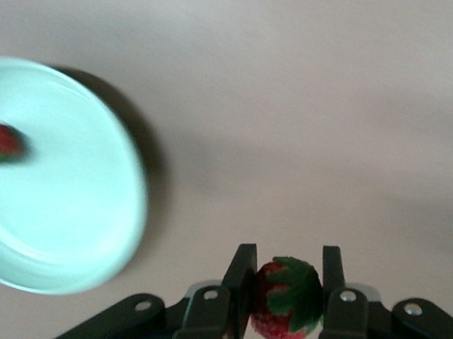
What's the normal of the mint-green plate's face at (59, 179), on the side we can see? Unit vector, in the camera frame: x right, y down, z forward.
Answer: (-0.33, 0.25, -0.91)
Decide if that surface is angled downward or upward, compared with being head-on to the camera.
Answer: down
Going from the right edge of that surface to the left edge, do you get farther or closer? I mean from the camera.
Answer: farther
